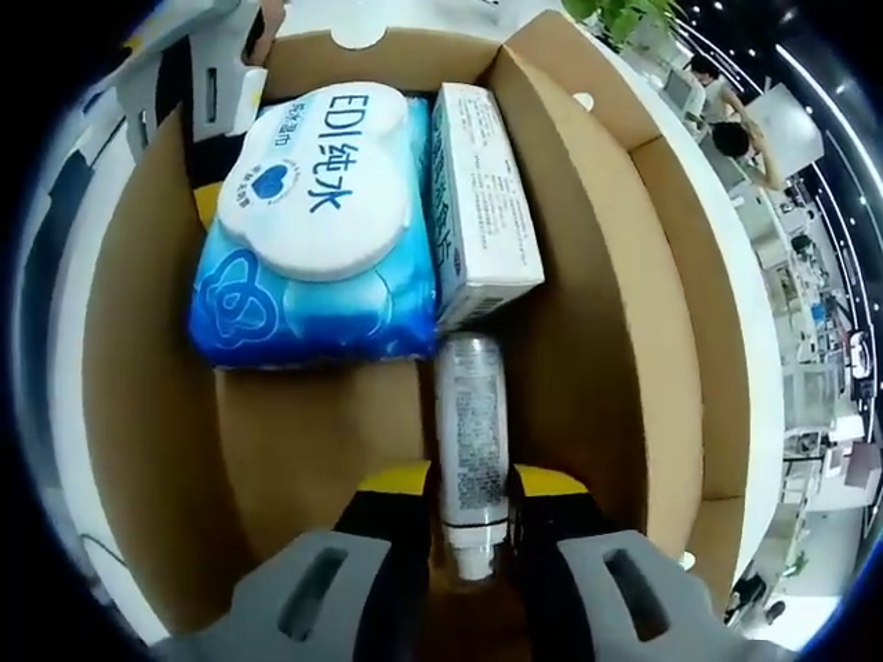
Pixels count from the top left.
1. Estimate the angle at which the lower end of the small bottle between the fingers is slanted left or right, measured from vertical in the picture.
Right by 2°
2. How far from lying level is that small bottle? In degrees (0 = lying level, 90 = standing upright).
1°
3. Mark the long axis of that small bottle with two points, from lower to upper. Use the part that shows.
[476, 581] and [468, 332]
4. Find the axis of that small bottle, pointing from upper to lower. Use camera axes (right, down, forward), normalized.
(0.02, 0.98, -0.20)
